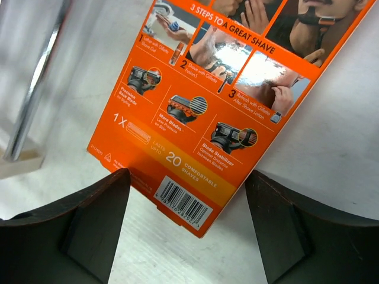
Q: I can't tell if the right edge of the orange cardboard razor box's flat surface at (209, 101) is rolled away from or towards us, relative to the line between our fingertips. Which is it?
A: towards
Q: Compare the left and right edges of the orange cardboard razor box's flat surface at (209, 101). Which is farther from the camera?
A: left
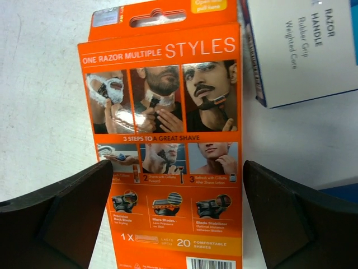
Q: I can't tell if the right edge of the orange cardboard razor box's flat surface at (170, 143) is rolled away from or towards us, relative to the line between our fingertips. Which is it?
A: towards
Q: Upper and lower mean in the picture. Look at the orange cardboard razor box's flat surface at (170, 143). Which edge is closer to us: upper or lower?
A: upper
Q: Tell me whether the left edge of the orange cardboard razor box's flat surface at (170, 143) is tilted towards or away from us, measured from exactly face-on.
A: away
